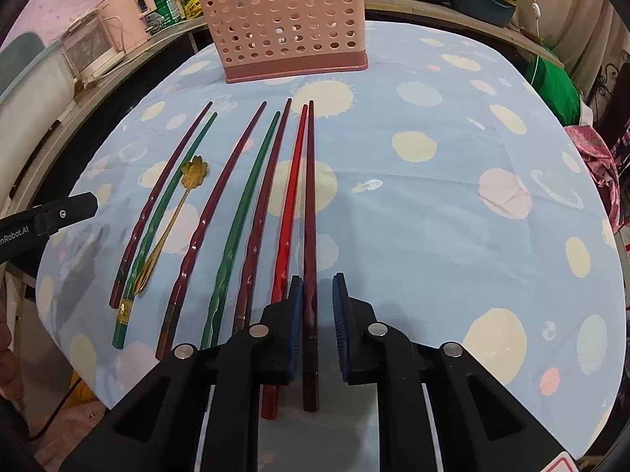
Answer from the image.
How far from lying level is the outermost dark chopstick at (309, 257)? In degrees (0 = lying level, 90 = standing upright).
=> 0°
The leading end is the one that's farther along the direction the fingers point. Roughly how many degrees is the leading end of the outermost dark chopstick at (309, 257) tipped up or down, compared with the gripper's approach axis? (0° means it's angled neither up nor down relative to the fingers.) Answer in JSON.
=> {"direction": "up", "degrees": 45}
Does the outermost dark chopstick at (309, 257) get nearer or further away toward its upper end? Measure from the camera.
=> further away
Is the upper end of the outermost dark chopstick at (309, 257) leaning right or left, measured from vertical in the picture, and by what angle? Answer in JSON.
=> {"direction": "none", "degrees": 0}
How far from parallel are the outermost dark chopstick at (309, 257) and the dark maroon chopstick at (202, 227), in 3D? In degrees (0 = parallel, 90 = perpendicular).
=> 10°
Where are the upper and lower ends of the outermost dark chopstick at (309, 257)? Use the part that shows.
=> (311, 100) and (310, 412)
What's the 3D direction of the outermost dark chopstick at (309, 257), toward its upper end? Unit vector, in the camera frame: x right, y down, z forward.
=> [0.00, -0.89, 0.46]
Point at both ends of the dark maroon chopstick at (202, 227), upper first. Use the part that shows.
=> (265, 101) and (161, 360)
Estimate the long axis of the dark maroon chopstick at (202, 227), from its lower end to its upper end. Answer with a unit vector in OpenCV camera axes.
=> [0.18, -0.88, 0.43]
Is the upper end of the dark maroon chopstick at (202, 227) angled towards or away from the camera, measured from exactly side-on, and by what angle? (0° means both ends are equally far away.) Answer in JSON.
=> {"direction": "away", "degrees": 27}
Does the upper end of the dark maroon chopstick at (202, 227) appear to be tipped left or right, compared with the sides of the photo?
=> right
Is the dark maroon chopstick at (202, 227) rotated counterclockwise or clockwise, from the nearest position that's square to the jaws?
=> clockwise
